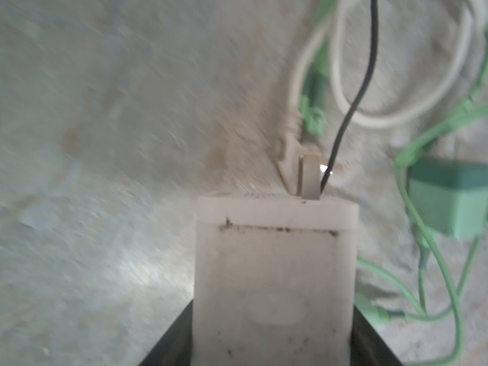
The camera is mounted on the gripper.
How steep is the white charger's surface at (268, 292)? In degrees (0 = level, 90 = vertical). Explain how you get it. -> Normal (right, down, forward): x=-0.07, y=0.07, z=-0.99
Up: x=0.13, y=0.21, z=-0.97
Result: 14 degrees
